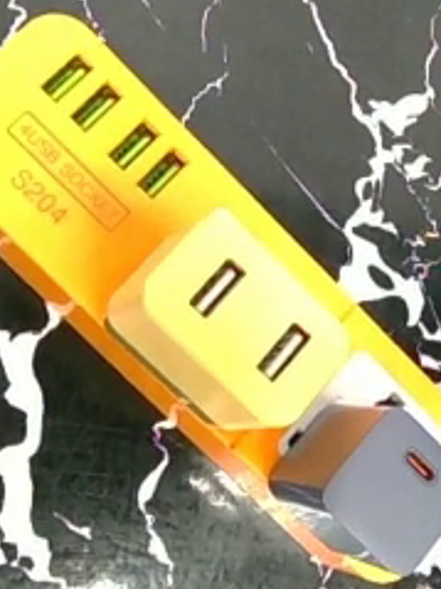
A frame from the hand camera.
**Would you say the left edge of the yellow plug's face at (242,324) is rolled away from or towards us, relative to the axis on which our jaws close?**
Towards us

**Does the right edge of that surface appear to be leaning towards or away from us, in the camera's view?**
Away from us

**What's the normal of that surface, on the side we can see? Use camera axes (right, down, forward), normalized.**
(0.31, -0.13, -0.94)

